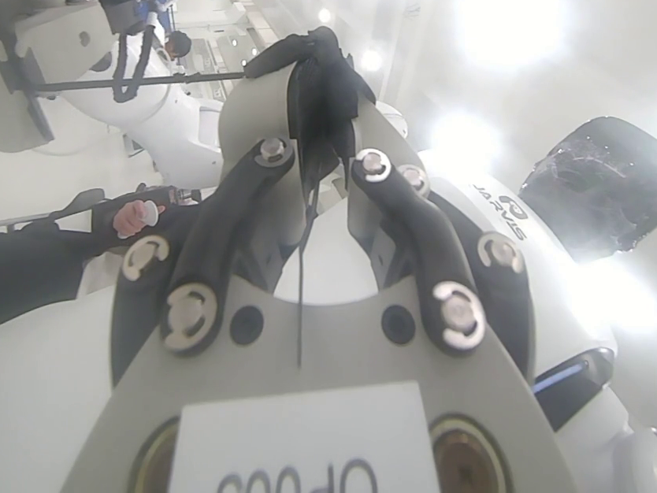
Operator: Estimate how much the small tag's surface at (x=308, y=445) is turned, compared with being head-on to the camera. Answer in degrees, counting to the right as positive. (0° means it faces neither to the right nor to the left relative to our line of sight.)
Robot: -2
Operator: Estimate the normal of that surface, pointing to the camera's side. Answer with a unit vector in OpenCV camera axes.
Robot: (0.00, -0.45, -0.89)
